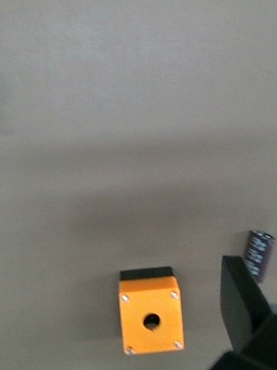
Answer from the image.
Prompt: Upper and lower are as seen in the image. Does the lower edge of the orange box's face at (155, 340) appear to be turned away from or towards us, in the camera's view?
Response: Away from us.

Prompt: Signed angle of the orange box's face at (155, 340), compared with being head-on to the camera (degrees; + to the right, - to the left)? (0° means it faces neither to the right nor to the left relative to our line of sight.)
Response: 5

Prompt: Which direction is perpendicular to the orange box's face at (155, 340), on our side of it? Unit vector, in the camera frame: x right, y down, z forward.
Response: (0.05, 0.22, -0.97)

